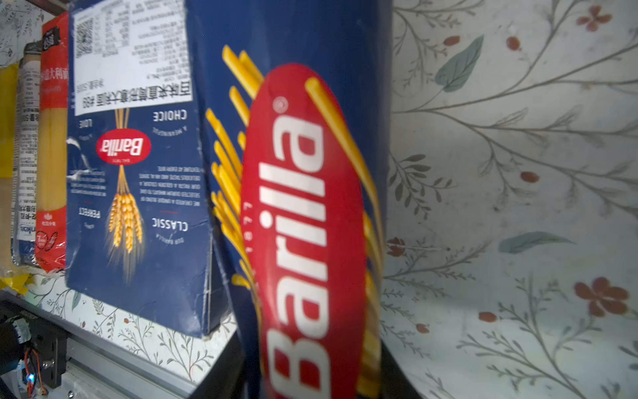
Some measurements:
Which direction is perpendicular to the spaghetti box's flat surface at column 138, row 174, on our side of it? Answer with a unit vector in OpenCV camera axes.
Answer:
[-0.31, 0.06, -0.95]
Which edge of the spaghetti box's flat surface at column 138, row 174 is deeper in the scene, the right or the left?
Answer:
left
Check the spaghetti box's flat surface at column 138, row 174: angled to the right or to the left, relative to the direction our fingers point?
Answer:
left
